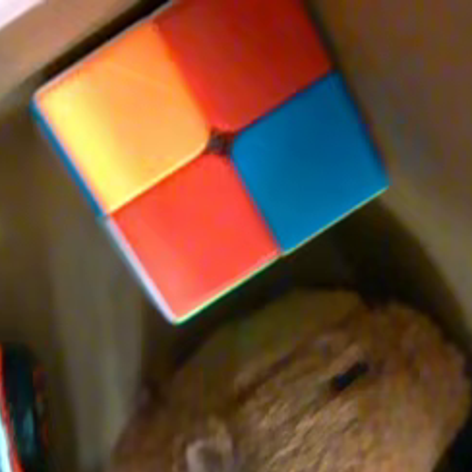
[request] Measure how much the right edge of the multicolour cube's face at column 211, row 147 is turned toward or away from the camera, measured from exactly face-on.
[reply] Away from the camera by 13 degrees
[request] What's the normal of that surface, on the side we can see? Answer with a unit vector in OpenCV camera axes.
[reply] [0.26, 0.10, -0.96]
